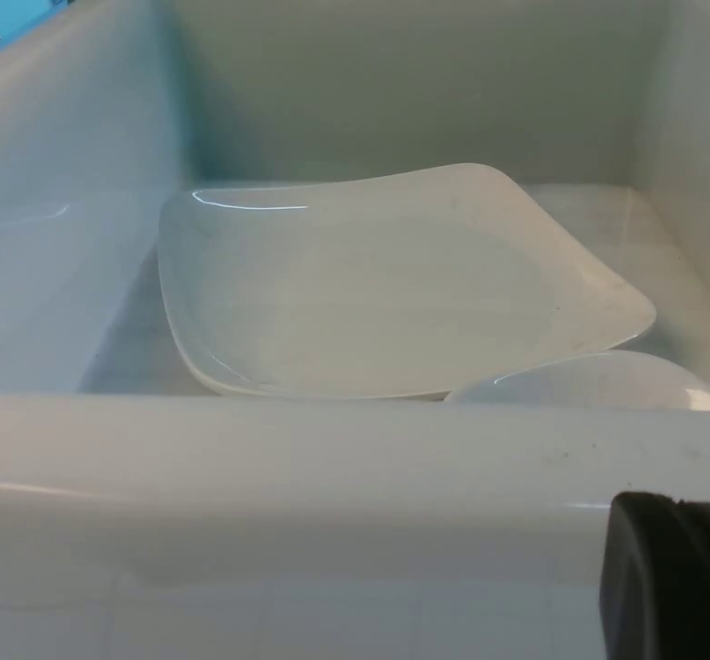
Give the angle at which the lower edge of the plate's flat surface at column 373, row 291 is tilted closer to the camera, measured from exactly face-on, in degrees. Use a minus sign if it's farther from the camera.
59
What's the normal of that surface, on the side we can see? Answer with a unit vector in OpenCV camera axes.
(0.02, -0.84, -0.55)
